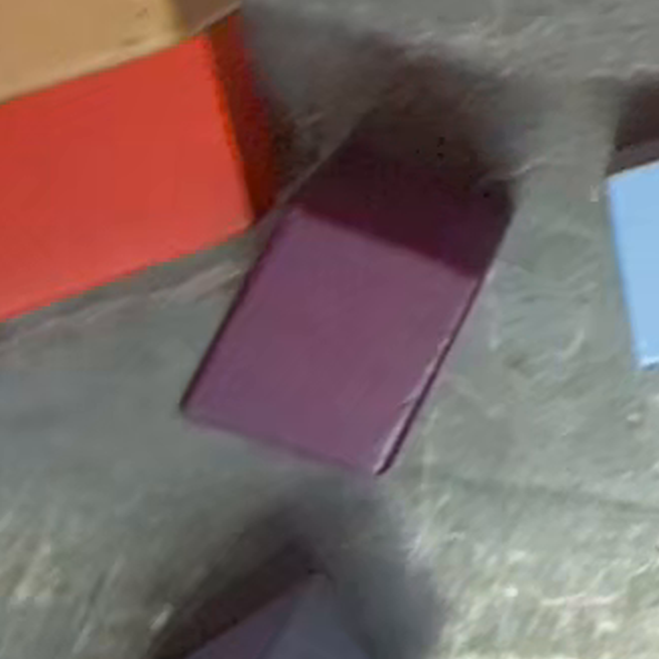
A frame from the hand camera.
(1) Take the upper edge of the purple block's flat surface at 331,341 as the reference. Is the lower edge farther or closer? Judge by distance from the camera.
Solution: farther
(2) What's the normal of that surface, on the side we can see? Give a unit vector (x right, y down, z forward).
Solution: x=-0.22, y=0.33, z=-0.92
